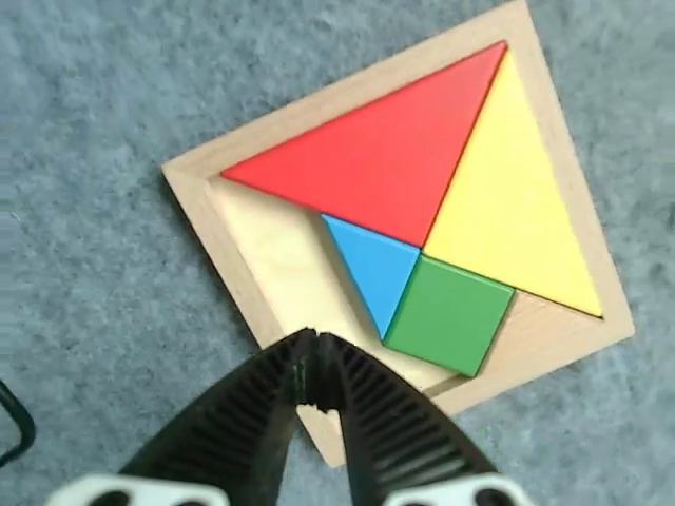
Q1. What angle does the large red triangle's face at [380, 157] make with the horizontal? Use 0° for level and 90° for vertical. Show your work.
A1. Normal (right, down, forward): [0.04, 0.21, -0.98]
Up: [0.05, 0.22, -0.97]
Result: 1°

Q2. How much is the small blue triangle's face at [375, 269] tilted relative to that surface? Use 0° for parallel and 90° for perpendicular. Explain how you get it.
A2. Normal (right, down, forward): [0.04, 0.22, -0.97]
Other normal: [0.04, 0.21, -0.98]
Result: 1°

